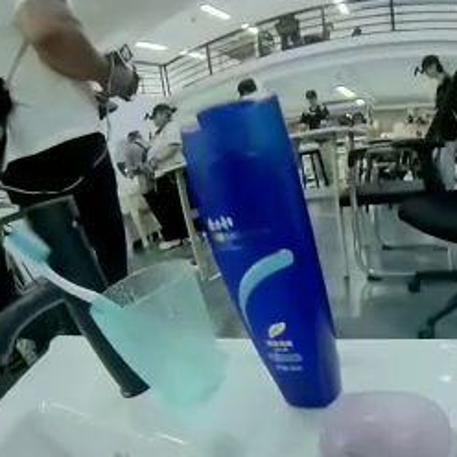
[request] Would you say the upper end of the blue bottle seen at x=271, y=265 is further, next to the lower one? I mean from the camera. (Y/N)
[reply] N
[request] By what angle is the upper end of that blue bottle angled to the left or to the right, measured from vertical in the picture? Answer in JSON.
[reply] {"direction": "left", "degrees": 18}
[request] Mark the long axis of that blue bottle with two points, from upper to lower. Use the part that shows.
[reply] x=227, y=103 and x=324, y=406
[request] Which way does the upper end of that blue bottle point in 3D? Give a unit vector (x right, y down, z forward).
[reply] x=-0.32, y=-0.94, z=-0.11
